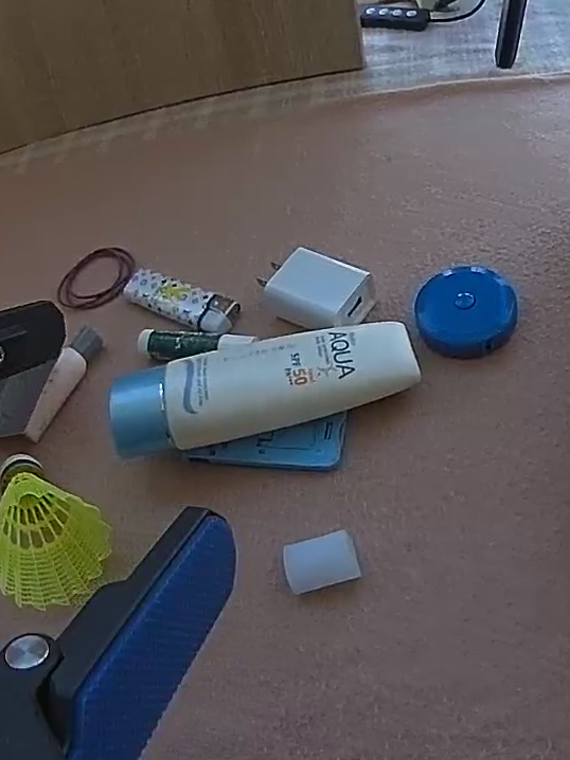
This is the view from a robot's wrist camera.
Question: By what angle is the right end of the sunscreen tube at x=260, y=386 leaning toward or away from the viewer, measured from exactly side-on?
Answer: toward the viewer by 5°

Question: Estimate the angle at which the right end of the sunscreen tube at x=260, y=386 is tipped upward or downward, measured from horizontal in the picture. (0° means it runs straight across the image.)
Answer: upward by 14°

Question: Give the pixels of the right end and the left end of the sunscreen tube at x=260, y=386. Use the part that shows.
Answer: x=413, y=347 and x=109, y=425

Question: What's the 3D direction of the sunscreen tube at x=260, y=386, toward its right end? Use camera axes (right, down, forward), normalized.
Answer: x=0.97, y=-0.25, z=-0.04

